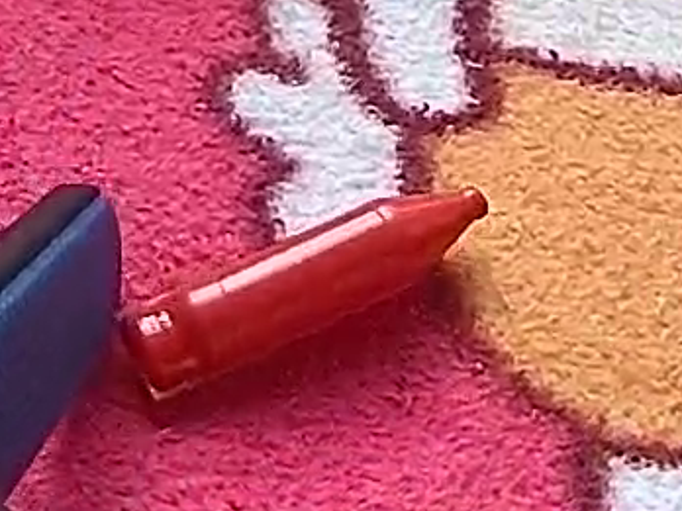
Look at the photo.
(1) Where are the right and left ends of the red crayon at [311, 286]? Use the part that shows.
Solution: [487, 199] and [133, 369]
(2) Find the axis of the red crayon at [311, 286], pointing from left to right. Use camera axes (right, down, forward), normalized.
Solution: [0.84, -0.41, 0.36]
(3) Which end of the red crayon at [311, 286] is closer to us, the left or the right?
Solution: Left
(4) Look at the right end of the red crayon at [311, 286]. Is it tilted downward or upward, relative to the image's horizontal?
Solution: Up
